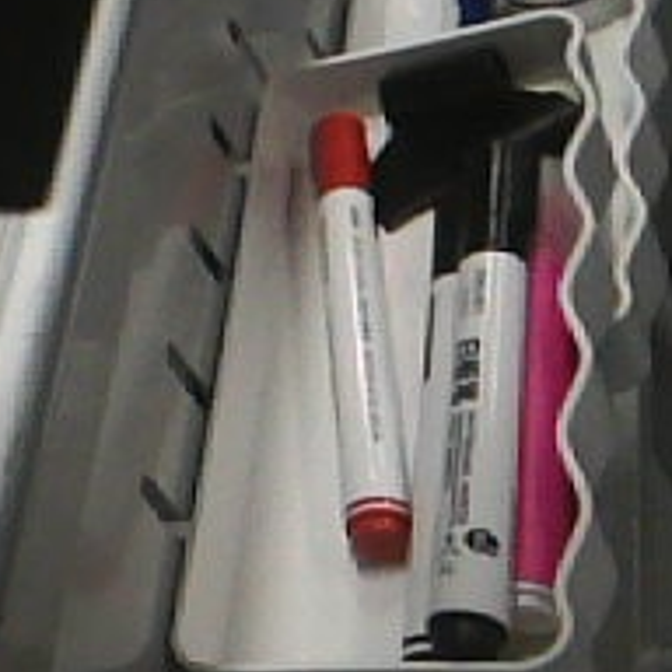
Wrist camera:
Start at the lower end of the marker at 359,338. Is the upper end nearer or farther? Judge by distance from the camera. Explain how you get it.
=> Ends: upper 337,112; lower 382,565
Axis, lower to upper (right, down, forward): (-0.06, -0.71, 0.70)
Result: Farther
